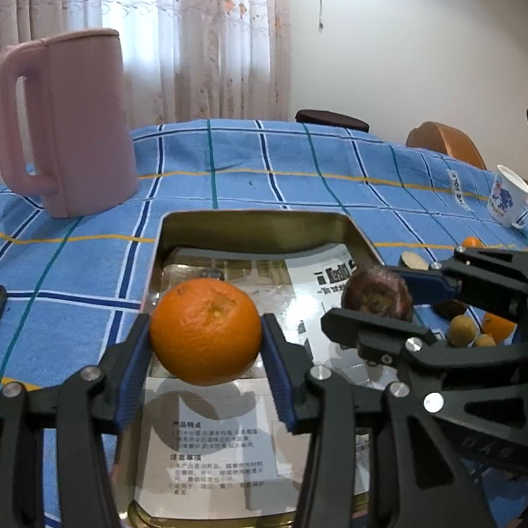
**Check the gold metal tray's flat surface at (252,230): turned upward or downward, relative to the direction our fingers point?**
downward

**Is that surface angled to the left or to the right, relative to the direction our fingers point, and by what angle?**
to the left by 2 degrees

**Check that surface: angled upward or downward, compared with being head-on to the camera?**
downward

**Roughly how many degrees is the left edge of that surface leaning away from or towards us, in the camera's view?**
towards us by 7 degrees

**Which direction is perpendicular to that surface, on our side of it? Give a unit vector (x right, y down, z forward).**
(0.13, 0.67, -0.73)

